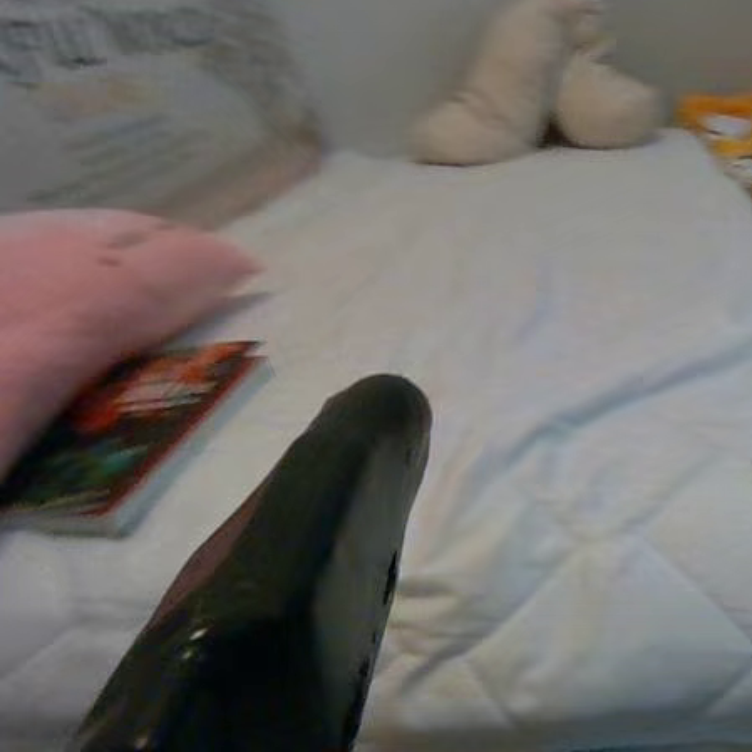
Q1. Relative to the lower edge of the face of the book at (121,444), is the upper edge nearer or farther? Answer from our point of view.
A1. Farther.

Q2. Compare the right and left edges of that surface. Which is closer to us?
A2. The right edge.

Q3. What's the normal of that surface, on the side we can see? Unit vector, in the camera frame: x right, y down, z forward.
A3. [-0.19, -0.85, -0.49]

